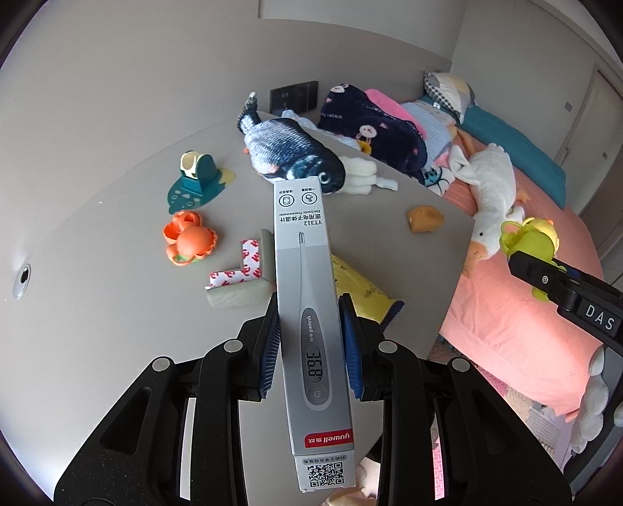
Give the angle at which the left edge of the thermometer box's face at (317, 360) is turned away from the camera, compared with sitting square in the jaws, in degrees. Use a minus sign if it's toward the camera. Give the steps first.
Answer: Normal (right, down, forward): (-0.01, -0.42, -0.91)
Line between the fingertips: (1.00, 0.01, 0.01)
Result: 1
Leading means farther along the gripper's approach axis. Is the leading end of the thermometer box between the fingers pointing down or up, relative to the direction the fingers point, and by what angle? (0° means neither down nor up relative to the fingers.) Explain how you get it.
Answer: Ends: upper (295, 178); lower (329, 489)
Axis, lower to upper (right, down, forward): (-0.11, -0.90, 0.41)
Fingers: (-0.01, -0.28, 0.96)
Result: up by 49°
